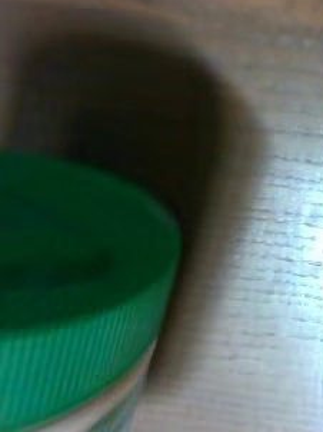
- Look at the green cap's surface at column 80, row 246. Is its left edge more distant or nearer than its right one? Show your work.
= Normal (right, down, forward): x=0.21, y=-0.79, z=-0.57
Result: nearer
